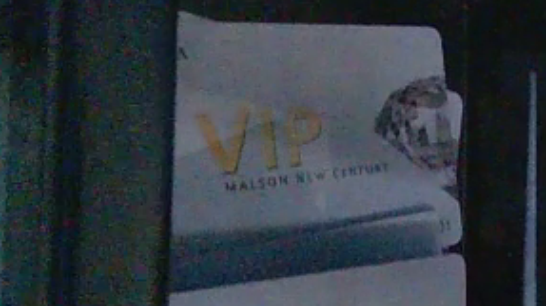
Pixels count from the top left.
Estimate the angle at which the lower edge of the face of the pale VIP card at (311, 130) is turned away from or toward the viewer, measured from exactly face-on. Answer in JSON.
{"direction": "toward", "degrees": 7}

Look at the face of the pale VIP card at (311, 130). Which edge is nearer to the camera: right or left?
Left.

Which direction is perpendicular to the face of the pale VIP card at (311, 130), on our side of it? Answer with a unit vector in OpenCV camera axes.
(0.43, -0.09, -0.90)

